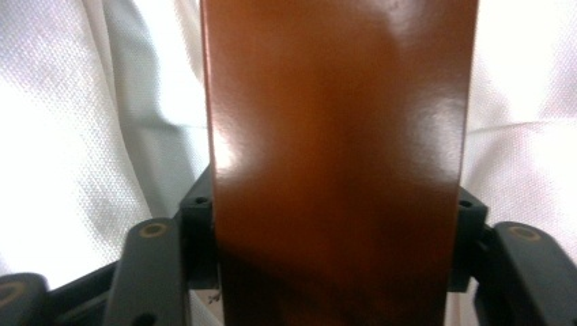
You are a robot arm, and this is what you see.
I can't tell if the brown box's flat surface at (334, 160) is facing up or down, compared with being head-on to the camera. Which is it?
down
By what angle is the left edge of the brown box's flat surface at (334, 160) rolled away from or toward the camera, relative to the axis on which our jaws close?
away from the camera by 3°
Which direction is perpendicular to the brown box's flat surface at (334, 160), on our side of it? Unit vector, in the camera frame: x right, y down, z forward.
x=-0.04, y=0.19, z=-0.98
